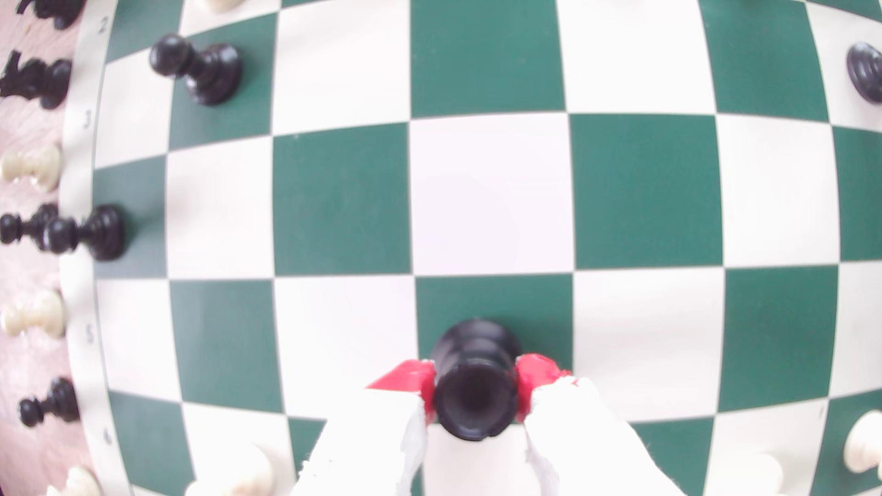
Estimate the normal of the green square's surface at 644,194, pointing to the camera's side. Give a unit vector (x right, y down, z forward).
x=-0.18, y=0.03, z=-0.98
